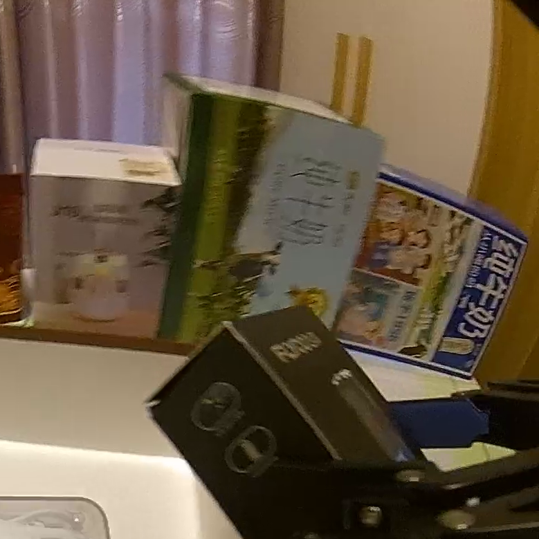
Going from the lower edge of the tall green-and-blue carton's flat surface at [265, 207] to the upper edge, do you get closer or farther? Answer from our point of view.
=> Closer.
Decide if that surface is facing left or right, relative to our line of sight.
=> Right.
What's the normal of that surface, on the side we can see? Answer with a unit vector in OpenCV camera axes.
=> (0.30, 0.50, -0.81)
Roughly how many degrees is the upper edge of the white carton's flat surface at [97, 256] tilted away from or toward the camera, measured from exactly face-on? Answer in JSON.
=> {"direction": "toward", "degrees": 27}
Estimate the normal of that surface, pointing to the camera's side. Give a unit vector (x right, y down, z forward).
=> (0.30, 0.48, -0.83)
